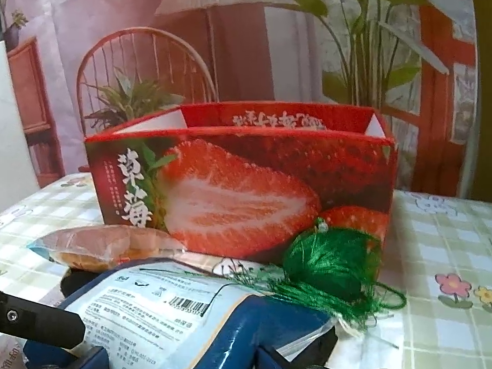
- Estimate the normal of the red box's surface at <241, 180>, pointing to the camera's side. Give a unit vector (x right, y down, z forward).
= x=-0.32, y=0.34, z=-0.89
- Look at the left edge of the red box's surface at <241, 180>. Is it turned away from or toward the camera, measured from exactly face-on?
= away from the camera
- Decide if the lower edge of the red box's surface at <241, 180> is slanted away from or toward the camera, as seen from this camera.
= away from the camera
